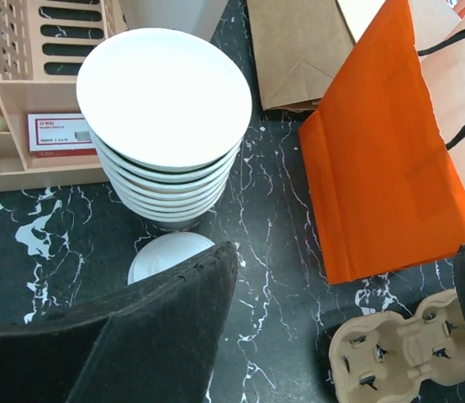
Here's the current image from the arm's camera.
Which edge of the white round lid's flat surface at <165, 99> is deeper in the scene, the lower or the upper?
Upper
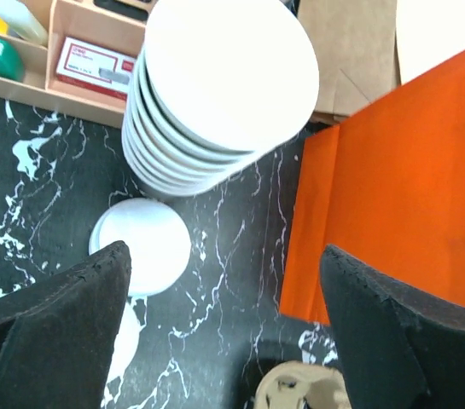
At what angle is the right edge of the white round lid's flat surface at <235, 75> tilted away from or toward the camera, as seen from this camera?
Away by 23°
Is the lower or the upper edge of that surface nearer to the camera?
Lower
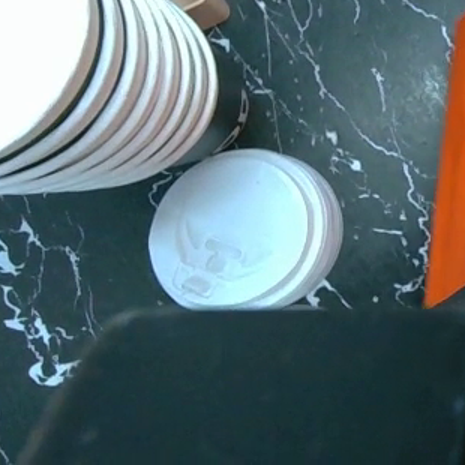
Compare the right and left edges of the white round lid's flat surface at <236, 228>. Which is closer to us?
Right
